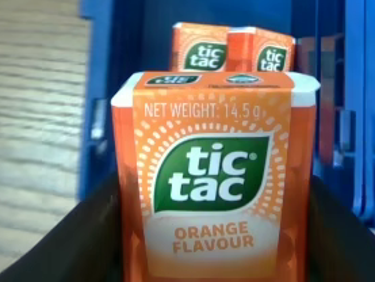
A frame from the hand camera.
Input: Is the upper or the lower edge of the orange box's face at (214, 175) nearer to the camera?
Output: Upper.
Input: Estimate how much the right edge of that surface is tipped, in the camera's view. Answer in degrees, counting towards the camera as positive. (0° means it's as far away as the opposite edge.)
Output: 1
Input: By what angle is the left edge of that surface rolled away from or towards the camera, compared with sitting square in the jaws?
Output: 2° towards.
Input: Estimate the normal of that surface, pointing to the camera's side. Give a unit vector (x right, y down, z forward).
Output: x=-0.07, y=0.34, z=-0.94
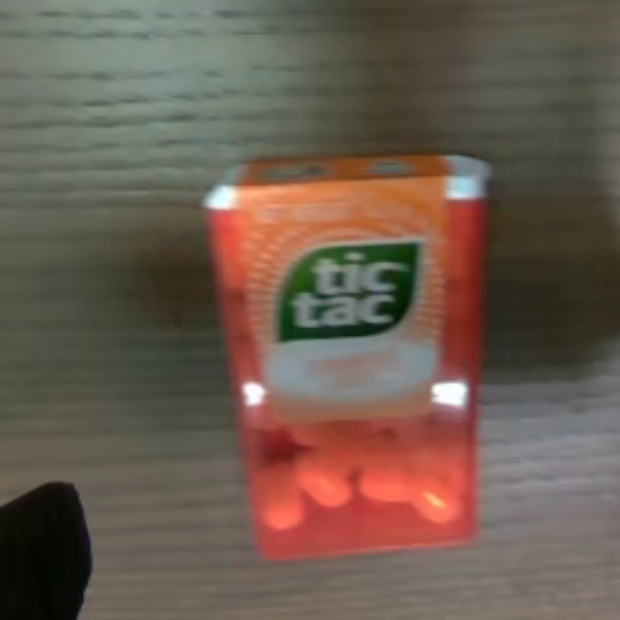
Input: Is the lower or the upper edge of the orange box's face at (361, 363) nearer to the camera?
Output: Upper.
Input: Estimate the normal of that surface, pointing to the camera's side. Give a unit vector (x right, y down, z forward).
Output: x=-0.03, y=0.46, z=-0.89
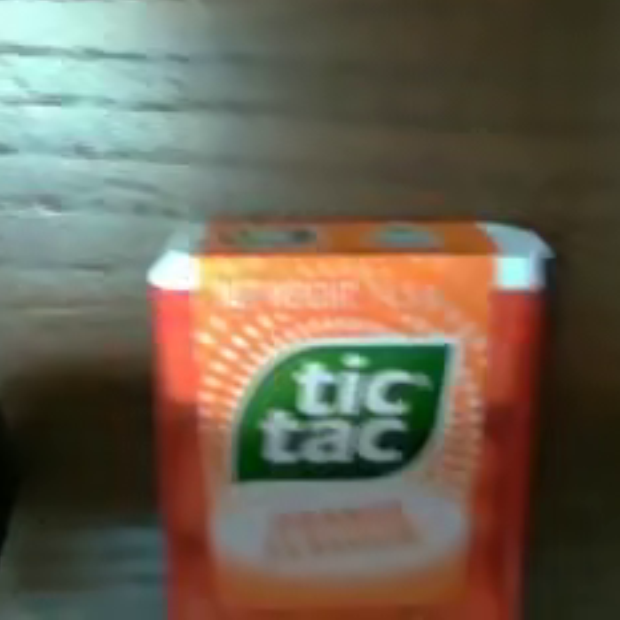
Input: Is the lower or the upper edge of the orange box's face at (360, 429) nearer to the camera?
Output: Upper.
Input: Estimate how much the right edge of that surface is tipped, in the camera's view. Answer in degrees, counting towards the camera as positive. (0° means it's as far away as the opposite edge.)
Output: -6
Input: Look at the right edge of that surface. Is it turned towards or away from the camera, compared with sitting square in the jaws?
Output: Away.
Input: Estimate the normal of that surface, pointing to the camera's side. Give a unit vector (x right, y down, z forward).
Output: x=0.05, y=0.32, z=-0.95
